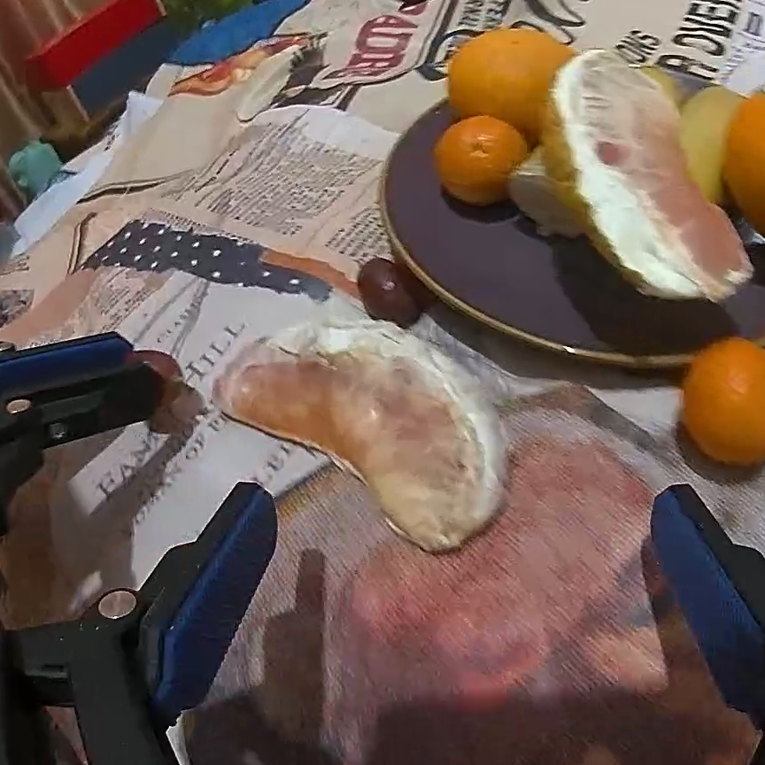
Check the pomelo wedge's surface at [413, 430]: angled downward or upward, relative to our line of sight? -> upward
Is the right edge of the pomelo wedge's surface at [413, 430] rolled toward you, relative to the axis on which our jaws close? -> yes
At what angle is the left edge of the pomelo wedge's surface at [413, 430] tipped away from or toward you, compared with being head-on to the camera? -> away from me by 22 degrees
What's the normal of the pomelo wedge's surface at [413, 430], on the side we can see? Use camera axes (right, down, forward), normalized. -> (-0.42, -0.30, -0.86)
